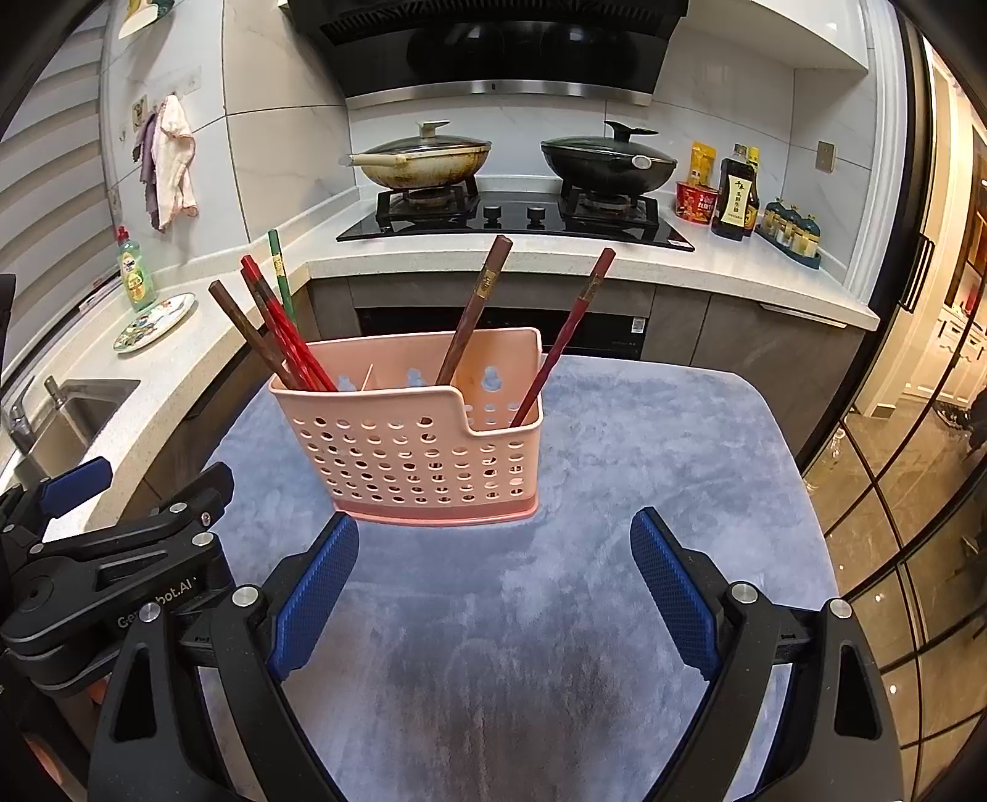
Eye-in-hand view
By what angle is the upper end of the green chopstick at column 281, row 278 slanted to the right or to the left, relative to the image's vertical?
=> left by 12°
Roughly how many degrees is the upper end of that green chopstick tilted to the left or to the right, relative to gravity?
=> right by 5°
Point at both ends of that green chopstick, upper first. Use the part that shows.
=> column 272, row 229 and column 293, row 328
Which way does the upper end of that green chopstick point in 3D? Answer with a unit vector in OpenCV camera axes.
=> x=-0.21, y=-0.93, z=-0.29
